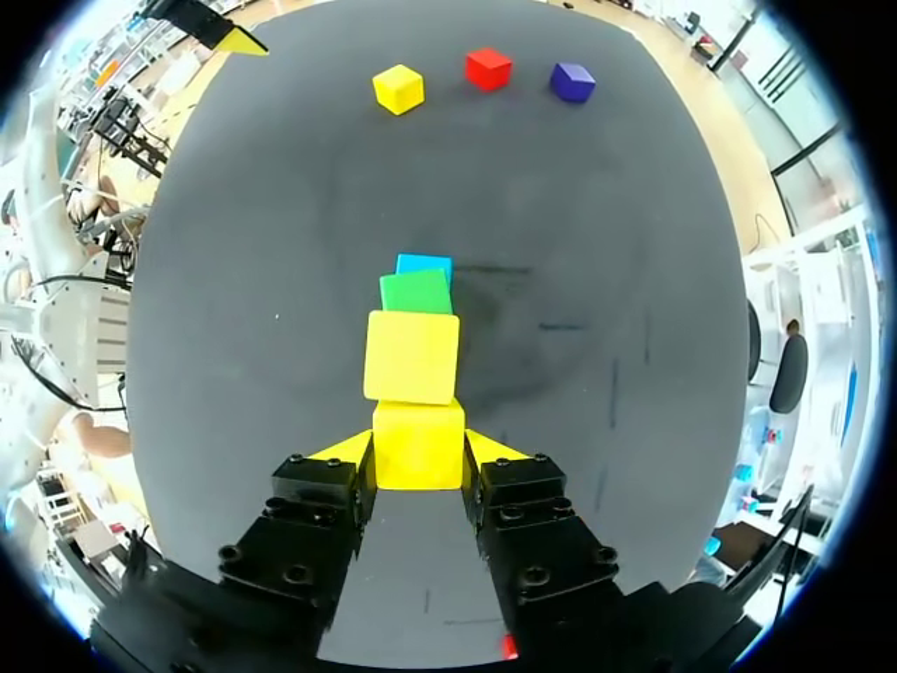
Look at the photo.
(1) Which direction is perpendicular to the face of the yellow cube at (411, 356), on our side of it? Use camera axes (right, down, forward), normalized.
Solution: x=0.04, y=-0.07, z=-1.00
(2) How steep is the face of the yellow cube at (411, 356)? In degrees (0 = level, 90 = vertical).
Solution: 1°
